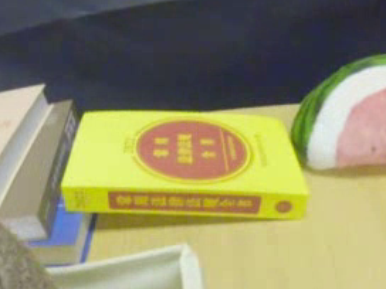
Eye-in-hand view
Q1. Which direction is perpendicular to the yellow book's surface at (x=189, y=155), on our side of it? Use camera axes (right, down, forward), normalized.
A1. (0.05, -0.82, -0.57)

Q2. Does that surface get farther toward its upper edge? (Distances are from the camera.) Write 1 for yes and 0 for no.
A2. 1

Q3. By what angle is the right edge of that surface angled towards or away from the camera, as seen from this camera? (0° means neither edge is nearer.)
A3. away from the camera by 4°

